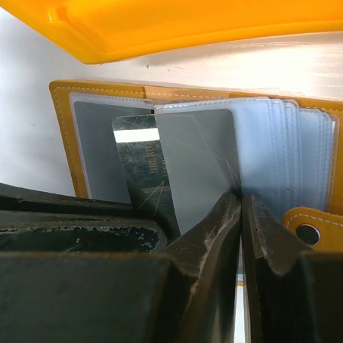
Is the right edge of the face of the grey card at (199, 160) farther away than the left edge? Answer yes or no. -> No
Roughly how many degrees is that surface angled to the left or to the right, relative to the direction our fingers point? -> To the left by 14°
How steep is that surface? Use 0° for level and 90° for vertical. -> 10°
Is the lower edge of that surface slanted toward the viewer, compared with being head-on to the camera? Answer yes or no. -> No
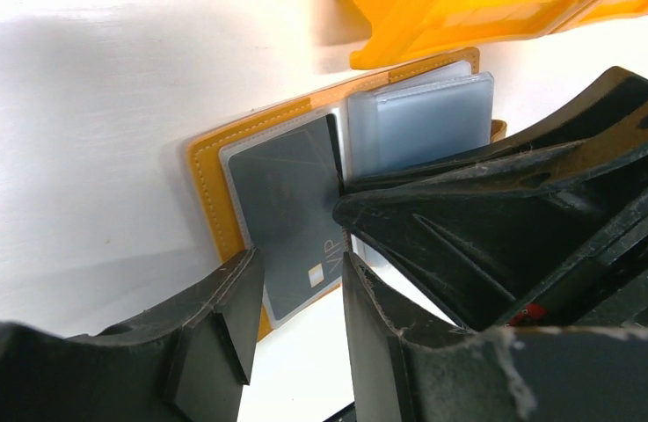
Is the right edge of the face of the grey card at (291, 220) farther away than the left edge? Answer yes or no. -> Yes
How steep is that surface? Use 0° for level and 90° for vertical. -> 1°
